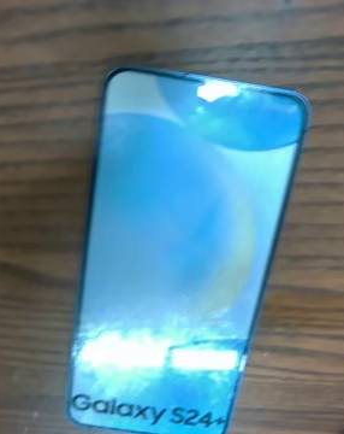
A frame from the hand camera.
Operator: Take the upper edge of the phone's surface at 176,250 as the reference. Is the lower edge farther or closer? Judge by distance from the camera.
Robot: Farther.
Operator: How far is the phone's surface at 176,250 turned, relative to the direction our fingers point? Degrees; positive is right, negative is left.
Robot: 0
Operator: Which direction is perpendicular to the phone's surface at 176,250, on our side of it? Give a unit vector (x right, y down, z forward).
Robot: [0.05, 0.28, -0.96]
